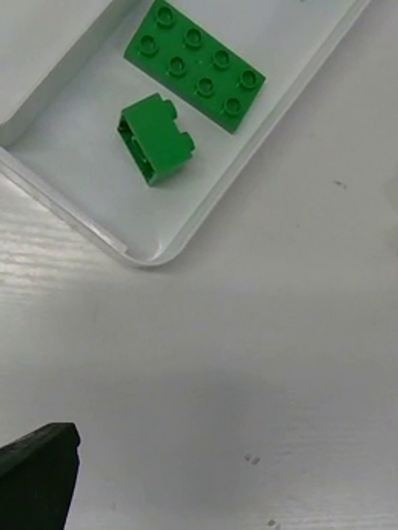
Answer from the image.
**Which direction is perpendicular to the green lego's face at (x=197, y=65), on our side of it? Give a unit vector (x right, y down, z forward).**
(0.19, -0.03, -0.98)

